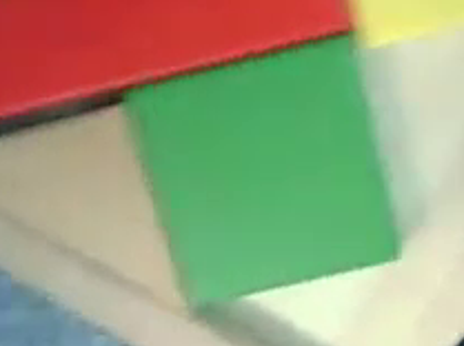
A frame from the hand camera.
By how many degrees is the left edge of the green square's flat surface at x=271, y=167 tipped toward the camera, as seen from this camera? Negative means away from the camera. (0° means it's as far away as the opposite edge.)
-7

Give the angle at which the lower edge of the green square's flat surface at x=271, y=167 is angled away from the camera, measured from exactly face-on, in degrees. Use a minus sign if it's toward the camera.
10

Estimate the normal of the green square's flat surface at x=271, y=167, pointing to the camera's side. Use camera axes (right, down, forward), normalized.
(-0.16, 0.18, -0.97)

